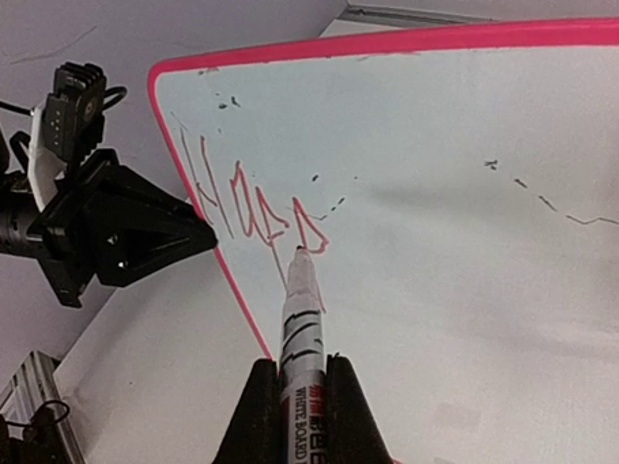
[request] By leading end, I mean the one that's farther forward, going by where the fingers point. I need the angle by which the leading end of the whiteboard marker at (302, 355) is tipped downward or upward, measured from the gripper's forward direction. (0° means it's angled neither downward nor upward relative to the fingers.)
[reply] Down by 16°.
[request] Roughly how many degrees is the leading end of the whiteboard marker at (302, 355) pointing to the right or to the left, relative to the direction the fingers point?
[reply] 0°.
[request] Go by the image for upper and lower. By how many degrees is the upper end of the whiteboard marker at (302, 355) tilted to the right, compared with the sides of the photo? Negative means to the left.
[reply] 0
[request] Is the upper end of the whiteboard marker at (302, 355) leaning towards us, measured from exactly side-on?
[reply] No.
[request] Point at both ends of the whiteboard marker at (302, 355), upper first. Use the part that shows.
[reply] (303, 246) and (301, 463)
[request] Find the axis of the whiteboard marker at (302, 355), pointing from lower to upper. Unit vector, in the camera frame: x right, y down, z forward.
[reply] (-0.01, -0.37, 0.93)
